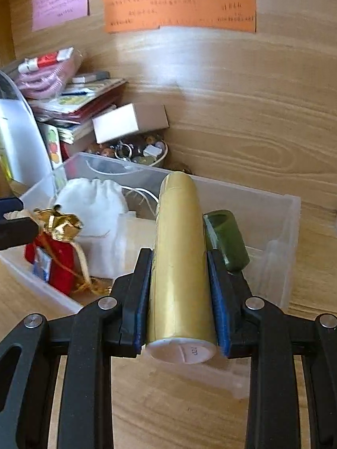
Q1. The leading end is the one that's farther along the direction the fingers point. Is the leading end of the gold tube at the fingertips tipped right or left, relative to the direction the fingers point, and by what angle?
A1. left by 1°

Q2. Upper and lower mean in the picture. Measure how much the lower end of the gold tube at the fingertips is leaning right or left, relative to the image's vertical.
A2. right by 2°

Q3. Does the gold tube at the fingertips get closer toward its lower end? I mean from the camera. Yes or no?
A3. yes

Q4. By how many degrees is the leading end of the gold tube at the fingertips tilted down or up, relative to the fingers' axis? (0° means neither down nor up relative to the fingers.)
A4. up by 24°

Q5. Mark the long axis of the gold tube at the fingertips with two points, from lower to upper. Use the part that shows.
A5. (183, 364) and (176, 171)

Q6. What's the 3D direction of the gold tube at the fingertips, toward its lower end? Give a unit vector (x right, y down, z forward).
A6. (-0.01, 0.71, -0.70)

